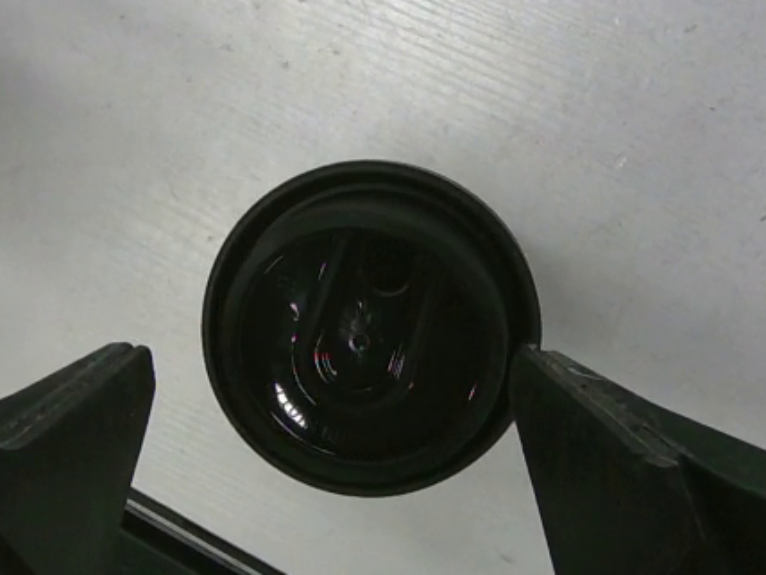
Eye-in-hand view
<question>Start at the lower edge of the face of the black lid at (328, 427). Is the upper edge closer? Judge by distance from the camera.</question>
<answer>yes</answer>
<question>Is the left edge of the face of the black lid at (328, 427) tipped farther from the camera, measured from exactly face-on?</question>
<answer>yes</answer>
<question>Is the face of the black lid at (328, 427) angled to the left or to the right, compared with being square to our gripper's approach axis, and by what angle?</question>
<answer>left by 14°</answer>
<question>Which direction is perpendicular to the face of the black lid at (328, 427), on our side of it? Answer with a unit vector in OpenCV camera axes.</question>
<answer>(-0.11, 0.22, -0.97)</answer>
